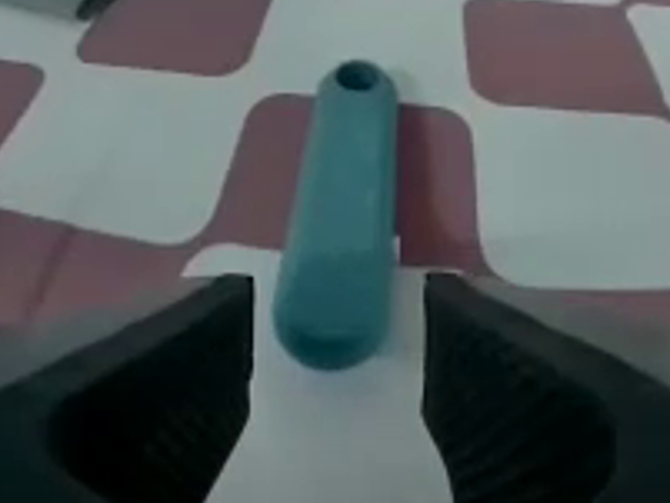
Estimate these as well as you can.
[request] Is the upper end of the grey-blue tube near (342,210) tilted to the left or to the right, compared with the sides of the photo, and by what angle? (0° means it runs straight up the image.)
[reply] to the right by 7°
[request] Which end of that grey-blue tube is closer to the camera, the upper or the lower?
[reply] the lower end
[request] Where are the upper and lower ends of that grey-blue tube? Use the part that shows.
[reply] (361,61) and (322,368)
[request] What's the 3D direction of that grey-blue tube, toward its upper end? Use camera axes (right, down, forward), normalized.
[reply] [0.12, -0.90, 0.42]
